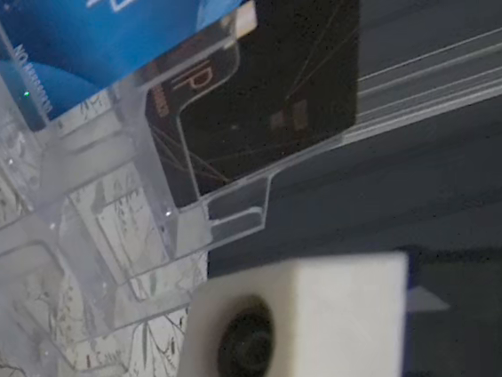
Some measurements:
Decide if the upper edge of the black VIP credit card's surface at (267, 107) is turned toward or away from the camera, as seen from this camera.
Toward

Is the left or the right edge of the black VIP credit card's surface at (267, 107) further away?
Right

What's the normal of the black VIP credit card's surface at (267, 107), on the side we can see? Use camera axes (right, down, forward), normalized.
(0.47, 0.68, -0.56)

